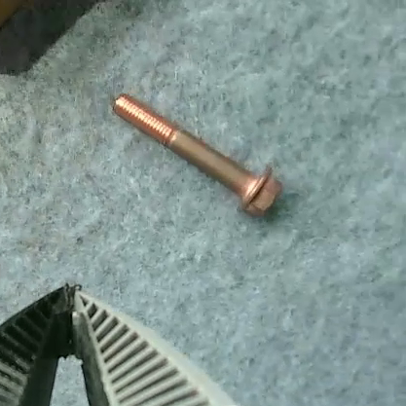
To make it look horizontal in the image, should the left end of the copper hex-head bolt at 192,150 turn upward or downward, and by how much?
turn it down by 33°

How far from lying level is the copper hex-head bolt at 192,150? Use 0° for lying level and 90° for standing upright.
5°

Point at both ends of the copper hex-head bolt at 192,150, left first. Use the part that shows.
115,100 and 272,202

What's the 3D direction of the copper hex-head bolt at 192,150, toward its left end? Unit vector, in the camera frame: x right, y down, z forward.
x=-0.82, y=-0.57, z=0.07

